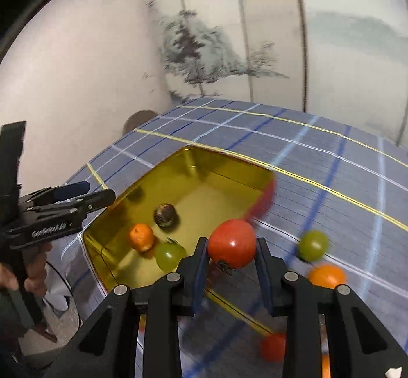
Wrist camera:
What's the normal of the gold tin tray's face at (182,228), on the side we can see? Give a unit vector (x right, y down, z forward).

[-0.23, -0.70, -0.68]

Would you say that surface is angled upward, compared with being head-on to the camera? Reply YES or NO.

YES

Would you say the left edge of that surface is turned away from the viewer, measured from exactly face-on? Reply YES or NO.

YES

